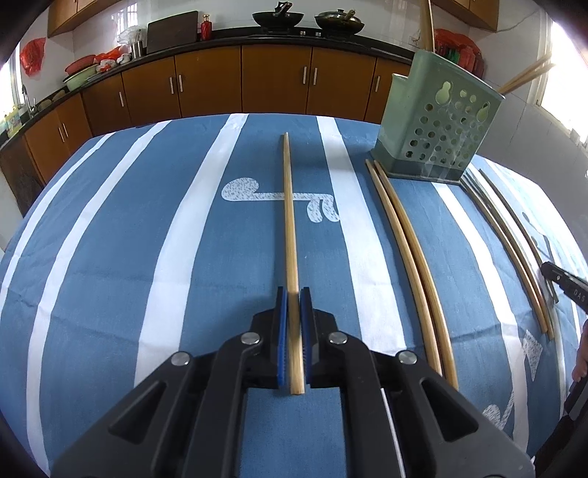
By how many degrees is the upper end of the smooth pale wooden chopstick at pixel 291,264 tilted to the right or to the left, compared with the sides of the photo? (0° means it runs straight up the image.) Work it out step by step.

Ends: upper 285,132; lower 297,394
Result: To the left by 3°

